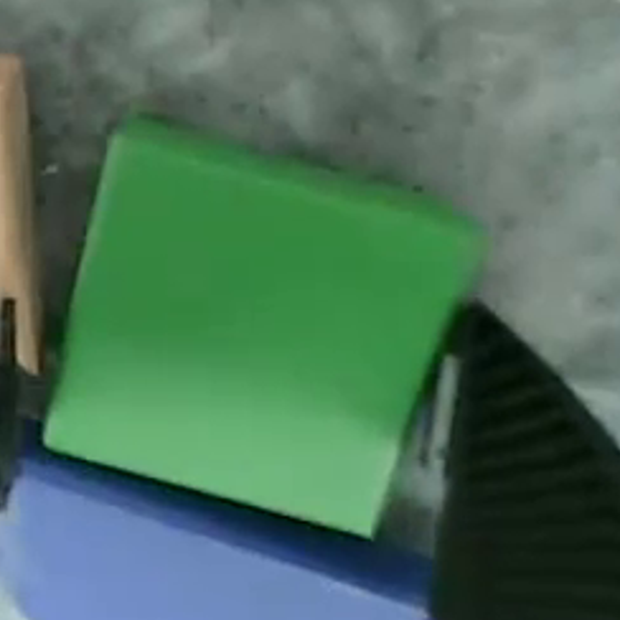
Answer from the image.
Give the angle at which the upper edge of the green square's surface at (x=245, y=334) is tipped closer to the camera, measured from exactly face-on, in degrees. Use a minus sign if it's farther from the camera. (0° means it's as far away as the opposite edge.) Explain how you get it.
Normal (right, down, forward): (0.01, 0.45, -0.89)
Result: 28
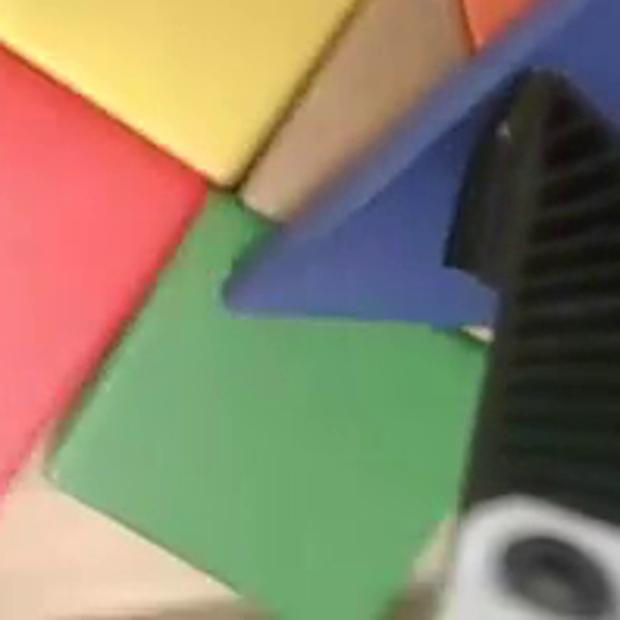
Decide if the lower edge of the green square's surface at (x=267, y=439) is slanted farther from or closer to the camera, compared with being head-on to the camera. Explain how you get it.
Normal (right, down, forward): (0.02, 0.39, -0.92)
Result: Farther.
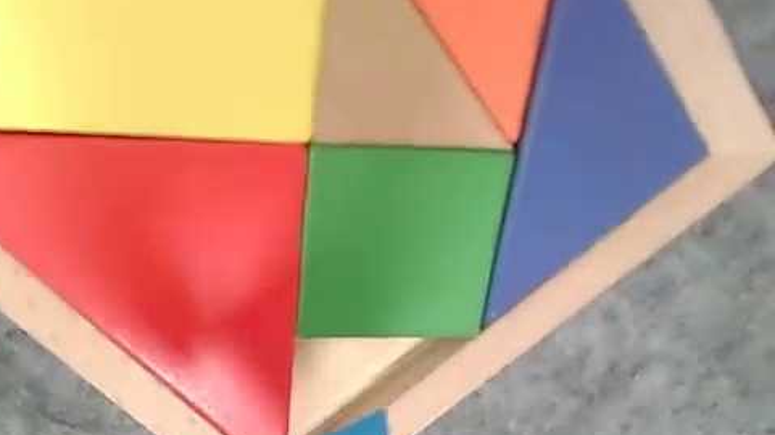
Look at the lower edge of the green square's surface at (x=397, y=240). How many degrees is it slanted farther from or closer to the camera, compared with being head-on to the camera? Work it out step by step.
Normal (right, down, forward): (0.20, 0.27, -0.94)
Result: Farther by 18 degrees.
